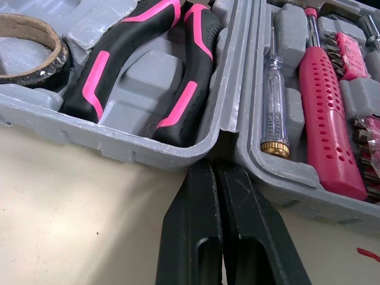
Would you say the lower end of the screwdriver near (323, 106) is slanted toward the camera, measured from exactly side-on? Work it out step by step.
Ends: lower (339, 201); upper (307, 8)
Axis, upper to lower (right, down, forward): [-0.22, 0.79, -0.58]
Result: yes

